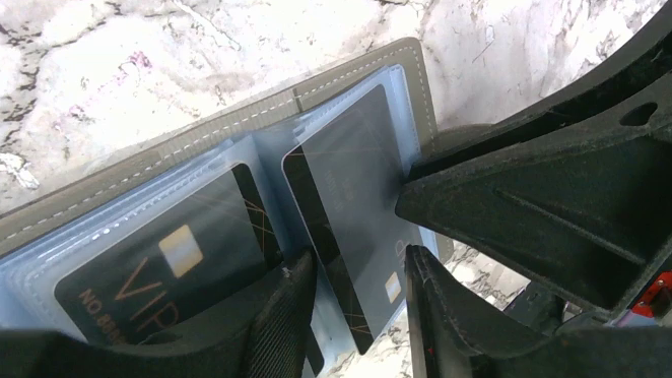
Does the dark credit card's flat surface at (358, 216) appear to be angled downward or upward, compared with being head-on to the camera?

downward

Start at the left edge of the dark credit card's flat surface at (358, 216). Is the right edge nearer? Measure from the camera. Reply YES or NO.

NO

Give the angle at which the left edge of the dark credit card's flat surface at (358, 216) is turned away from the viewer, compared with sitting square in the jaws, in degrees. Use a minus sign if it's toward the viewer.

-51

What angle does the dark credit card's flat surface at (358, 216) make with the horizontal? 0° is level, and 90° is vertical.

9 degrees

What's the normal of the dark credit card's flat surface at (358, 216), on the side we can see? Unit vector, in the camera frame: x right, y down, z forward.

[0.71, 0.14, -0.69]

